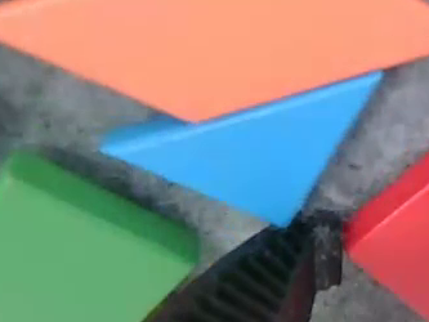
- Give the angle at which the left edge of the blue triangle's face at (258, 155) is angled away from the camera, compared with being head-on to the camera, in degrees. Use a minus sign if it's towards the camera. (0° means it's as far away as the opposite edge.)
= 0
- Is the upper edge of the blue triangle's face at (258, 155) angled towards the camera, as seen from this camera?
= Yes.
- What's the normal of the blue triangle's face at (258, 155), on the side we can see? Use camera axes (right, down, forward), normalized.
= x=-0.06, y=0.52, z=-0.85
